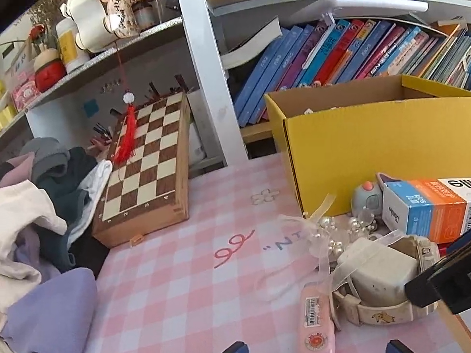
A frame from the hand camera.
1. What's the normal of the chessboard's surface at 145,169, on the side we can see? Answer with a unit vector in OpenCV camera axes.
x=-0.27, y=-0.63, z=-0.73
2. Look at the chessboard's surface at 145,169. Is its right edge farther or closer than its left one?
Closer.
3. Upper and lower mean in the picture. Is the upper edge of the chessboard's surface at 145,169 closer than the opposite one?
No.
